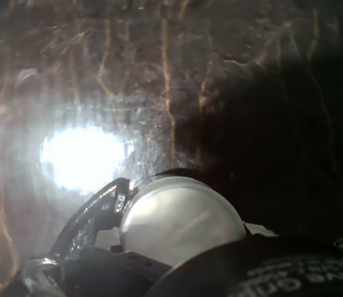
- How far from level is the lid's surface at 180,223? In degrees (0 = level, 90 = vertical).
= 6°.
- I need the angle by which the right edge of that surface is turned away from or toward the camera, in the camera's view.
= Away from the camera by 2°.
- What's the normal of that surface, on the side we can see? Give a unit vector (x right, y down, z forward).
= [0.01, 0.04, -1.00]
